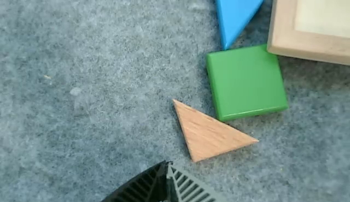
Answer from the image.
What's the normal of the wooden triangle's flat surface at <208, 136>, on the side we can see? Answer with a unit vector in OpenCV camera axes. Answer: x=-0.07, y=-0.19, z=-0.98
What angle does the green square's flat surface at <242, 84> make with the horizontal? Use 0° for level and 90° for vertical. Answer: 2°.
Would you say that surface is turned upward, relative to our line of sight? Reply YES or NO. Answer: YES
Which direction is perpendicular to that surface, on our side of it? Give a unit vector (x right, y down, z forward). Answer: x=-0.03, y=-0.21, z=-0.98
